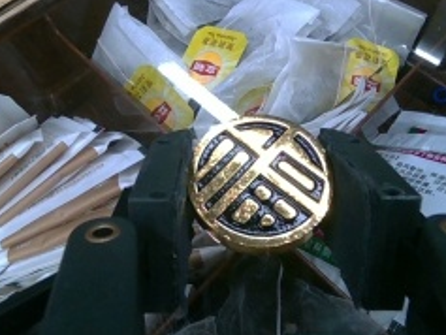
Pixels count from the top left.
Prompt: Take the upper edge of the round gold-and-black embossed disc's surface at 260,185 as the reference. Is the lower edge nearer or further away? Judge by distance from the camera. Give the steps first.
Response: Normal (right, down, forward): (-0.09, -0.50, -0.86)
Result: Nearer

